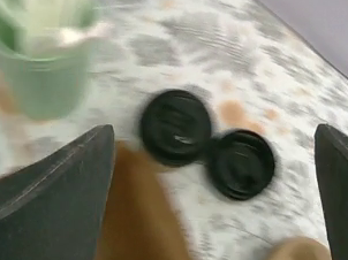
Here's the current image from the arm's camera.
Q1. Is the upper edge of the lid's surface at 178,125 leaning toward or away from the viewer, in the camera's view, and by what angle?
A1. 19° away

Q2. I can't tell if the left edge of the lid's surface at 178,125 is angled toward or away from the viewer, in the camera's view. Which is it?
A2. toward

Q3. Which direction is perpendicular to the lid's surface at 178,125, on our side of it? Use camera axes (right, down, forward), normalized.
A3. (0.22, -0.31, -0.93)

